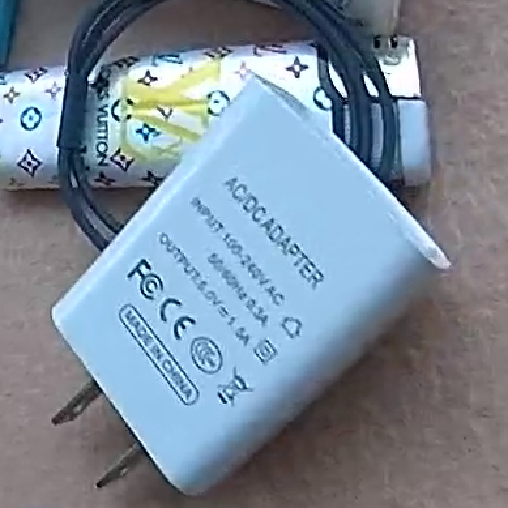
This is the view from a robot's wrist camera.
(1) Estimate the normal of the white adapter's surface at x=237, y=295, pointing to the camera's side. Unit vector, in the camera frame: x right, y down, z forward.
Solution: (-0.32, 0.00, -0.95)
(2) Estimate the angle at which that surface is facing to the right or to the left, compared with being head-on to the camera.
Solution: 20° left
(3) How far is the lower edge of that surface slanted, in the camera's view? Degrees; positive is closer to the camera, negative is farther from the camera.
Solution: -2
